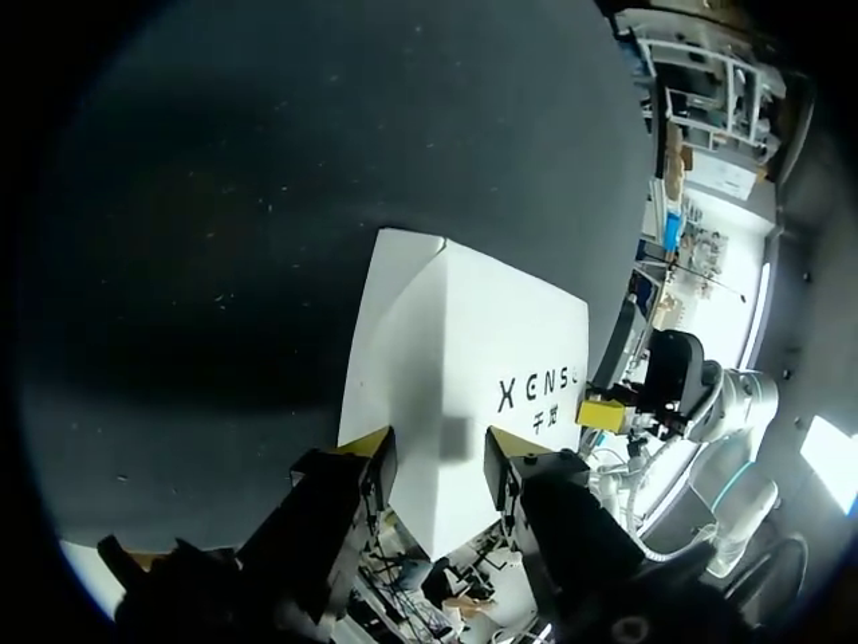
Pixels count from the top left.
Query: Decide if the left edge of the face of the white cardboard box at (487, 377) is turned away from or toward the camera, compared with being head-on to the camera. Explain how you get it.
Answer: Normal (right, down, forward): x=0.67, y=0.03, z=-0.74
Result: Toward
